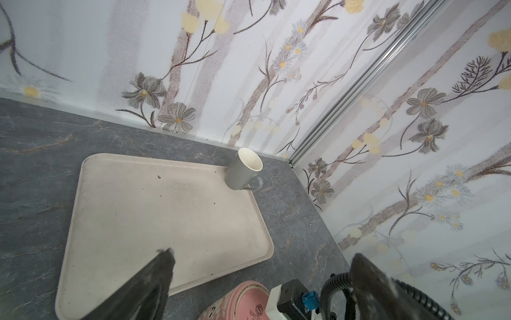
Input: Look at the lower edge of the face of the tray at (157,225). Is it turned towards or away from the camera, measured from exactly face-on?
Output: Towards the camera
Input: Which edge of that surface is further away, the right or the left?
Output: The right edge
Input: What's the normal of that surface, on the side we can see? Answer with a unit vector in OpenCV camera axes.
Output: (0.56, -0.66, -0.50)
